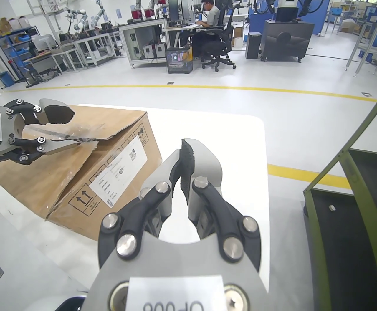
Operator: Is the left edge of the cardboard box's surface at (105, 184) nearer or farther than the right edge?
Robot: nearer
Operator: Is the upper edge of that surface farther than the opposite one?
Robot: nope
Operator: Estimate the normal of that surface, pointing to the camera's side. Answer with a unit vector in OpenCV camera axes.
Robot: (0.93, 0.19, -0.32)
